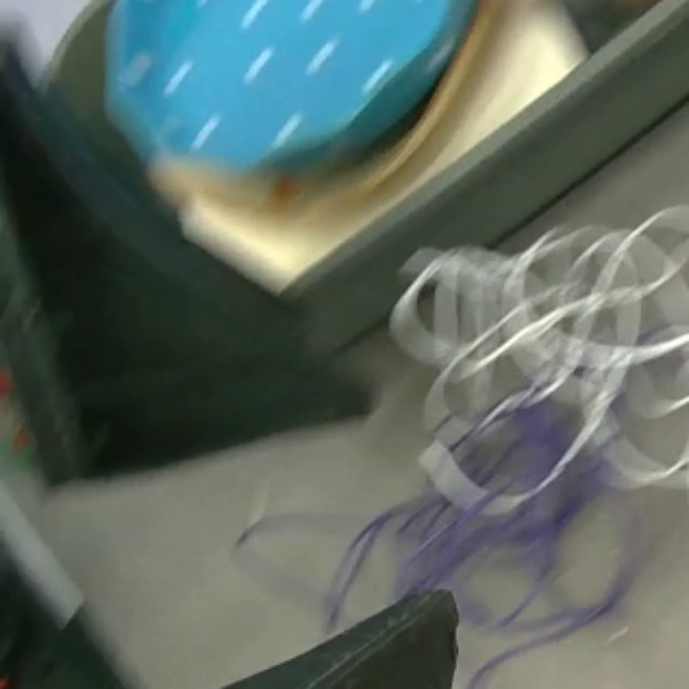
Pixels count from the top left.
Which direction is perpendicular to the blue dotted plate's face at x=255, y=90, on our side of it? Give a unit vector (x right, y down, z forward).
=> x=-0.60, y=-0.42, z=-0.68
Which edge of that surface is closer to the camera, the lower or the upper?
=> lower
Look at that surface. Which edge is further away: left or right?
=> left
